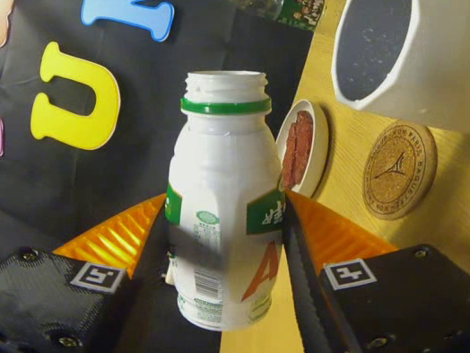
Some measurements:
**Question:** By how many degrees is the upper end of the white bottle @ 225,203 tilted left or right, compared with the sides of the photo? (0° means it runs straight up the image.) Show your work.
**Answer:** Ends: upper 222,71; lower 230,330
Result: 2° left

